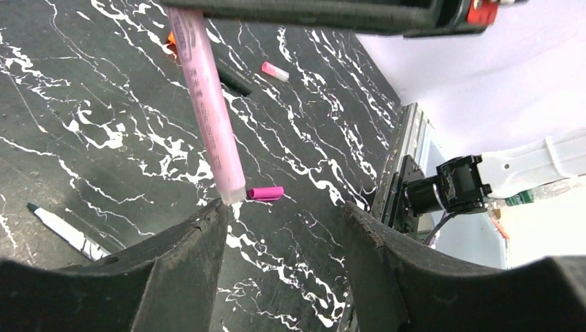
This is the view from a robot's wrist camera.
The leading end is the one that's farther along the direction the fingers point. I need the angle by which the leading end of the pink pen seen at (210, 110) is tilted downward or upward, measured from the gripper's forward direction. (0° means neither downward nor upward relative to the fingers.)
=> 59° up.
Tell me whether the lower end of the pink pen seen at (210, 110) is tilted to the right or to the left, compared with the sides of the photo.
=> Right.
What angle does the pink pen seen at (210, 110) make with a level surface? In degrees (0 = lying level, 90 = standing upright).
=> 22°.
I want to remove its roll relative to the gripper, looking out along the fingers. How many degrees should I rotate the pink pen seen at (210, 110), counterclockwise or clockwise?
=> Turn it 13° CW.
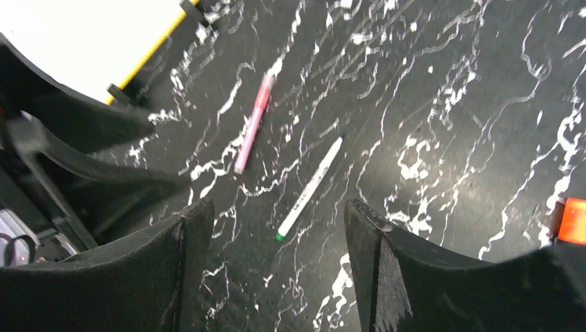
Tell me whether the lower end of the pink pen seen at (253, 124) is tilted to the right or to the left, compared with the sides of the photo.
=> Left.
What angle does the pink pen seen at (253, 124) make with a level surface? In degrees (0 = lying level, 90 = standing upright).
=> 2°.
